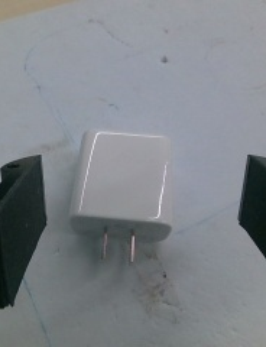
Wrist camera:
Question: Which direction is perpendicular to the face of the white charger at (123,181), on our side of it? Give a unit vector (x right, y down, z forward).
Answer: x=0.08, y=-0.52, z=-0.85

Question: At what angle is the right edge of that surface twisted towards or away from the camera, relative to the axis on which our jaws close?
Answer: 2 degrees away from the camera.

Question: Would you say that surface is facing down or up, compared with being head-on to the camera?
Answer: Up.

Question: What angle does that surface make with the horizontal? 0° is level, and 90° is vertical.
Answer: 2 degrees.

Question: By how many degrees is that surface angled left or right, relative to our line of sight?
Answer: 4 degrees right.

